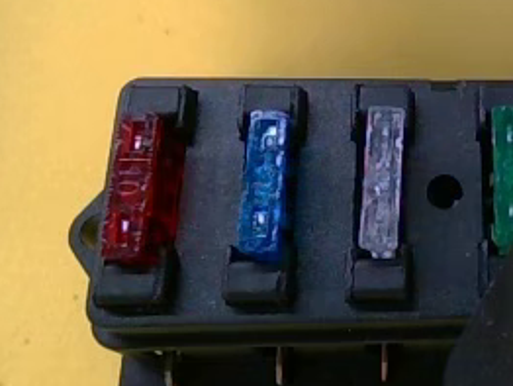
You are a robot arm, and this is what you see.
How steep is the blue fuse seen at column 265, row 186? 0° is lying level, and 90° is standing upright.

4 deg.

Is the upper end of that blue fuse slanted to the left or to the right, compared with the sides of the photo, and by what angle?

5 deg right.

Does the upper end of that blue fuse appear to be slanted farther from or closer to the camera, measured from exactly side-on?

Farther.

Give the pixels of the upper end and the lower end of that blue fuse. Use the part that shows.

column 272, row 111 and column 258, row 263

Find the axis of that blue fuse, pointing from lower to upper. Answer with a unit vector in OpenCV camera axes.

x=0.08, y=-0.93, z=0.35

